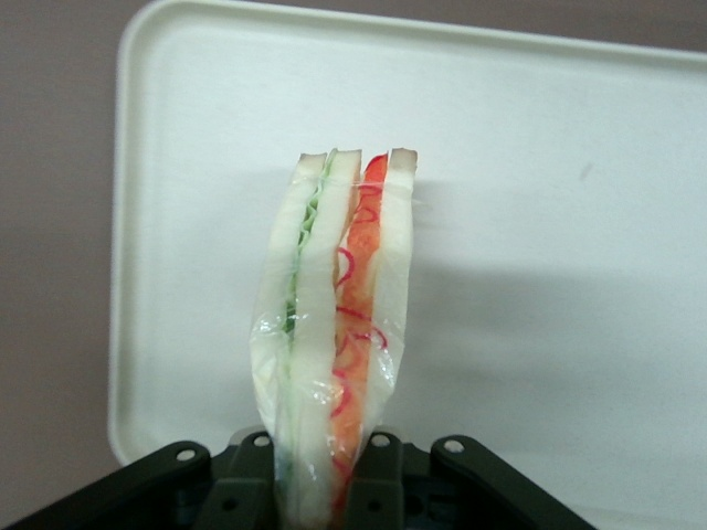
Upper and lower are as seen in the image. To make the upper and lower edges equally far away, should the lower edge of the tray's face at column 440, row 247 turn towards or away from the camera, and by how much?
Turn it 6° towards the camera.
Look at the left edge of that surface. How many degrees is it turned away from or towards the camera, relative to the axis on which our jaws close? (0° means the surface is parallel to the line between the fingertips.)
1° away from the camera.
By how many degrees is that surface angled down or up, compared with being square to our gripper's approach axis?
1° up.
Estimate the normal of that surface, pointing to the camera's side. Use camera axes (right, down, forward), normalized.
(-0.03, 0.14, -0.99)
